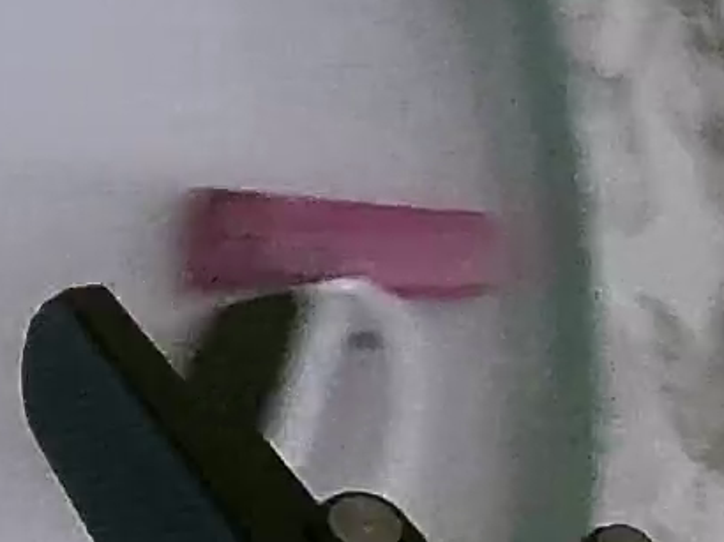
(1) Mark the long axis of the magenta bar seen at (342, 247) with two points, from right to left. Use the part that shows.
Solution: (505, 254) and (178, 236)
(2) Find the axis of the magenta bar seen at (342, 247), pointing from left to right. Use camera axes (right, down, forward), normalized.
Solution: (0.79, 0.06, 0.60)
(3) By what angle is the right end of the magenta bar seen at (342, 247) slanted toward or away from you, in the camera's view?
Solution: 37 degrees away
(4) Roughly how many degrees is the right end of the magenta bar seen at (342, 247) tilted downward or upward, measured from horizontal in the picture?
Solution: 3 degrees down
